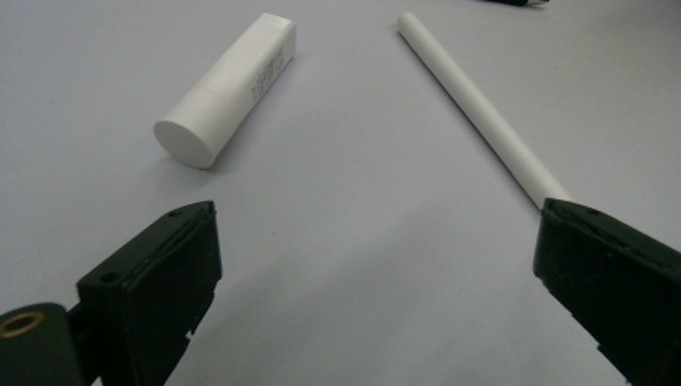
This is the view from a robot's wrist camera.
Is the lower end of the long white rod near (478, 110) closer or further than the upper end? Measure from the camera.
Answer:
closer
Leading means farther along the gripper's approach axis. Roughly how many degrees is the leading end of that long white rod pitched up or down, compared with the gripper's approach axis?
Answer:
42° up
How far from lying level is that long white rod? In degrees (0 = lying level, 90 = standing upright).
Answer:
0°
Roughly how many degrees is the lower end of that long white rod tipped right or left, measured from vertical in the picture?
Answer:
40° right
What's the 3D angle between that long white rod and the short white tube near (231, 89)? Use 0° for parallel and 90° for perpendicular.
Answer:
41°
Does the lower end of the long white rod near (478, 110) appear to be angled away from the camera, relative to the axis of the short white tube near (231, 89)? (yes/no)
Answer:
yes
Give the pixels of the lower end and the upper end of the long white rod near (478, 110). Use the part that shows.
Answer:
(558, 207) and (400, 17)
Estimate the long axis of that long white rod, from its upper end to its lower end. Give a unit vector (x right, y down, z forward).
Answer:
x=0.38, y=0.79, z=-0.47
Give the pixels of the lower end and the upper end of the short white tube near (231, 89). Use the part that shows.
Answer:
(175, 157) and (289, 19)
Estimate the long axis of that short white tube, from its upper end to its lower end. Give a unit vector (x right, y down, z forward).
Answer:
x=-0.32, y=0.76, z=-0.56
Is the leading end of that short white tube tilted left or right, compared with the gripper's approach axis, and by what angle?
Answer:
22° right
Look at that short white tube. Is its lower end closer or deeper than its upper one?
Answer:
closer
